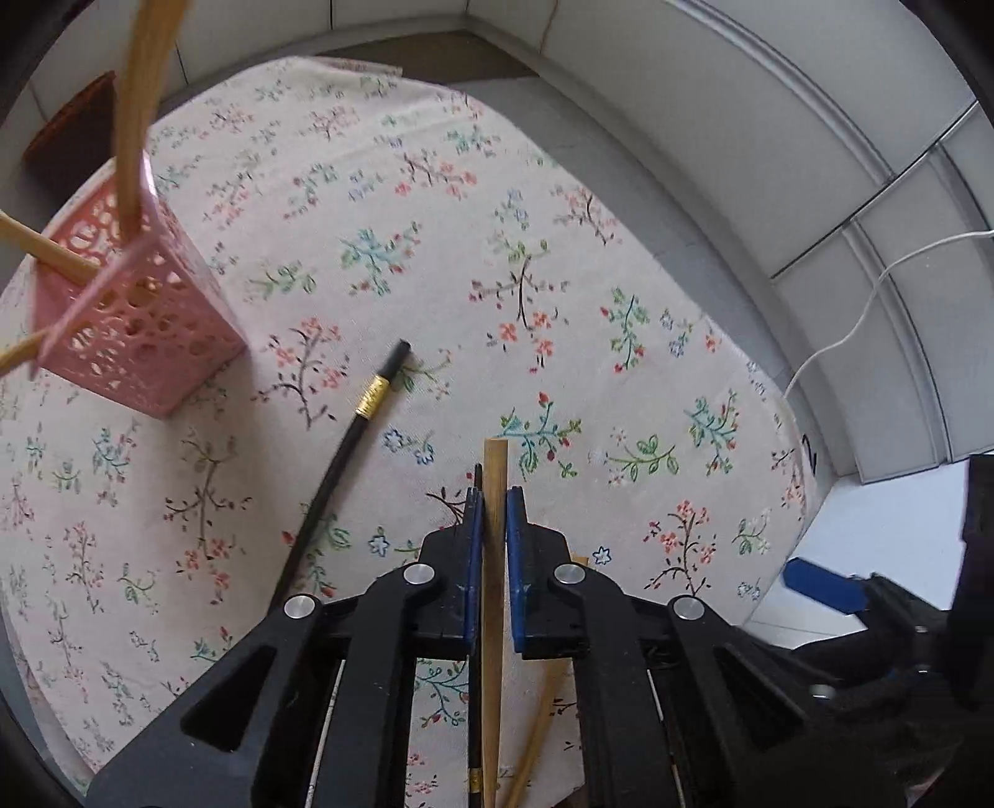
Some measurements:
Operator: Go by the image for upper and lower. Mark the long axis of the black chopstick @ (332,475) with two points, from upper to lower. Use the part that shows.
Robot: (405,341) and (272,614)
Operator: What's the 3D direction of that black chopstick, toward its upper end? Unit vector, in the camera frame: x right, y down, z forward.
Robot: [0.41, -0.86, 0.29]
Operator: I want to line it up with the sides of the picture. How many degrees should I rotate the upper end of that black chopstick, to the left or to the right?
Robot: turn it 26 deg to the left
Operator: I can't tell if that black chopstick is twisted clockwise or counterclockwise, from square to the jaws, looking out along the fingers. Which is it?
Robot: clockwise
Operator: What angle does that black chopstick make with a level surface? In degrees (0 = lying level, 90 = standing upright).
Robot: 2 deg
